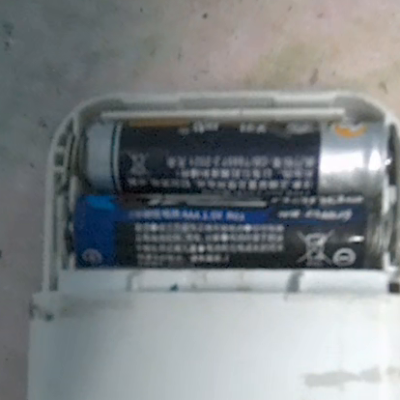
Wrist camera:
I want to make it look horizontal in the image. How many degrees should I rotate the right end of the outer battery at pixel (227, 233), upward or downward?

Turn it 1 degree upward

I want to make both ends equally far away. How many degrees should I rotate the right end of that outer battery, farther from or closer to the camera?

Turn it 3 degrees farther from the camera

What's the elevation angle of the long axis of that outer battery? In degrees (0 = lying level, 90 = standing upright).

4 degrees

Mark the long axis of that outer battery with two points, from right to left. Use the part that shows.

(382, 236) and (72, 231)

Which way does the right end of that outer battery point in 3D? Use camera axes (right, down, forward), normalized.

(1.00, 0.01, -0.10)

